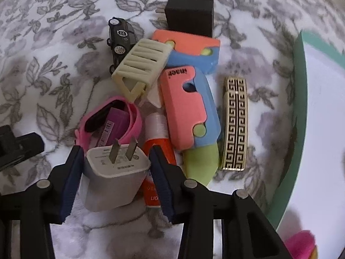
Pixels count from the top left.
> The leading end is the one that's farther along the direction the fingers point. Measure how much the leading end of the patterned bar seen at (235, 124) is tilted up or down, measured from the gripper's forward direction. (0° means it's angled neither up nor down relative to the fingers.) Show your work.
Ends: upper (234, 76); lower (232, 171)
Axis, lower to upper (right, down, forward): [0.14, -0.95, 0.26]
Fingers: [-0.30, -0.39, 0.87]
Result: 54 degrees up
